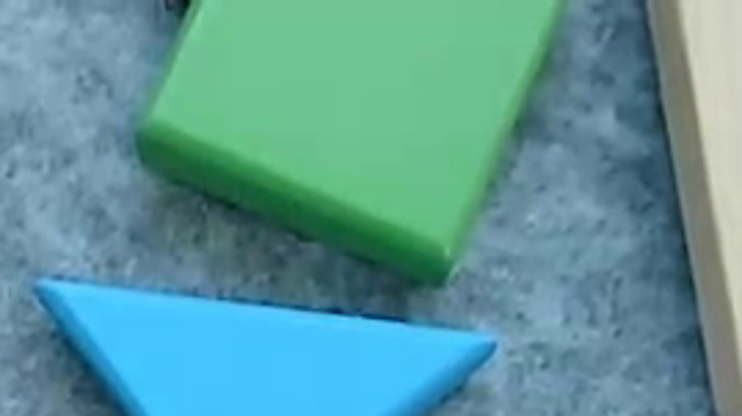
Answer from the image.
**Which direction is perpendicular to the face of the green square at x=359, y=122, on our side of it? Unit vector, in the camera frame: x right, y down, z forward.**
(0.07, -0.38, -0.92)

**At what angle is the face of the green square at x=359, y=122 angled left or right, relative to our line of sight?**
4° right.

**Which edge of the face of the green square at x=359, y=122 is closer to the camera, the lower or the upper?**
The lower edge.

